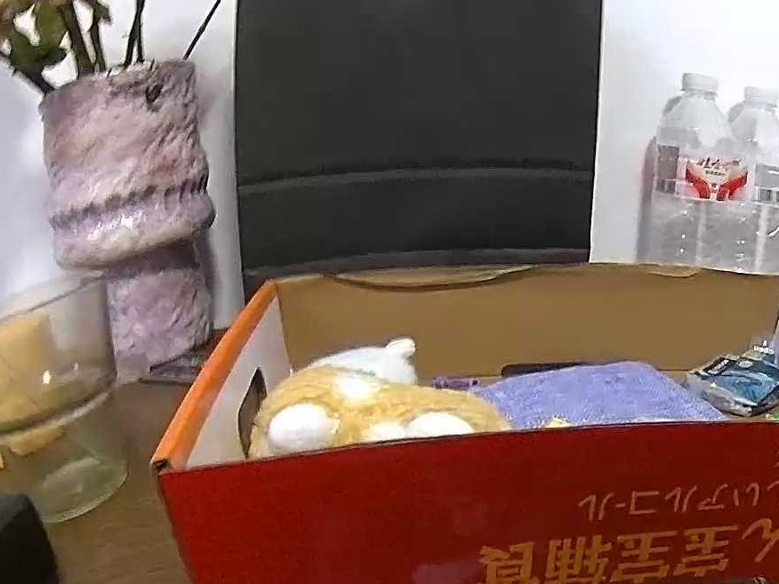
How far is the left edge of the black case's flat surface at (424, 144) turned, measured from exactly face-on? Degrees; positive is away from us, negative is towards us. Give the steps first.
Normal (right, down, forward): (0.03, 0.21, -0.98)
Result: -4
